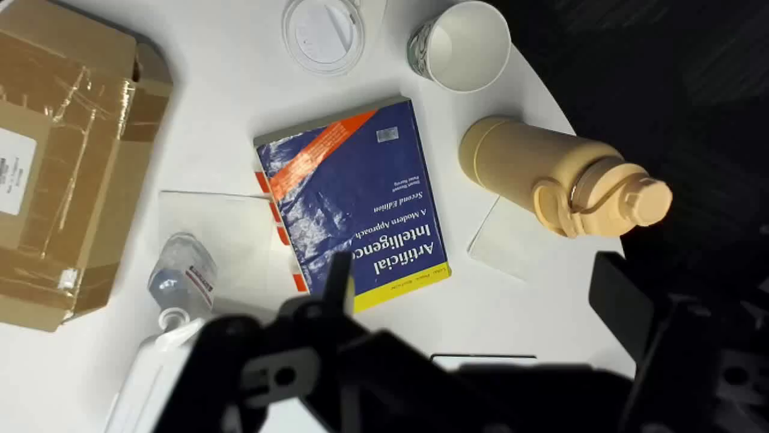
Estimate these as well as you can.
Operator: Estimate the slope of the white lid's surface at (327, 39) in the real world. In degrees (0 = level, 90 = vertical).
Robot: 1°
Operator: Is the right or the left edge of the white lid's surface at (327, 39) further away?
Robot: Right
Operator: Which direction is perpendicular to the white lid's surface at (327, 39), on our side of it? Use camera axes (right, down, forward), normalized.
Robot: x=0.26, y=0.30, z=-0.92
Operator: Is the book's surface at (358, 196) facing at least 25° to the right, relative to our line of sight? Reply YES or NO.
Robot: NO
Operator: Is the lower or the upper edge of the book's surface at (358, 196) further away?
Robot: Lower
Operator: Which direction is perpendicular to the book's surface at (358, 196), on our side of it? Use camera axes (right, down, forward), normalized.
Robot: x=0.30, y=0.31, z=-0.90
